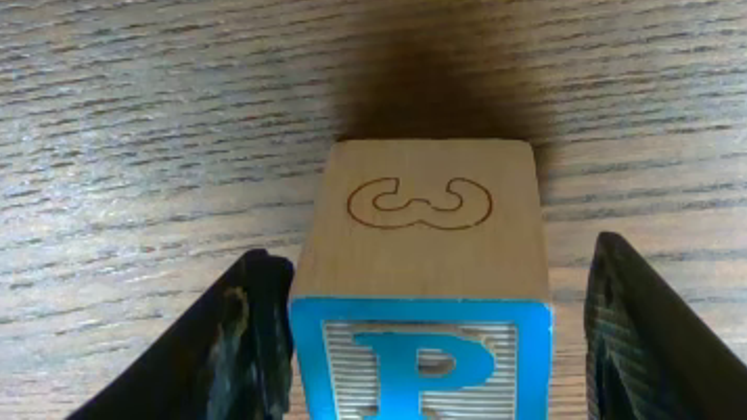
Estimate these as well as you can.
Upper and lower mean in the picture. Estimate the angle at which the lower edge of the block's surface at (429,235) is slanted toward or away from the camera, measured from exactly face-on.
43 degrees toward
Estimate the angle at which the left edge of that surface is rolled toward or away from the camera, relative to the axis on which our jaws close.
3 degrees away
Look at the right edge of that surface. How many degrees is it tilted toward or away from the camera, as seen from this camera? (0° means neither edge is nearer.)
3 degrees toward
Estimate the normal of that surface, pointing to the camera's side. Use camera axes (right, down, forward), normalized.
(-0.08, -0.71, -0.70)
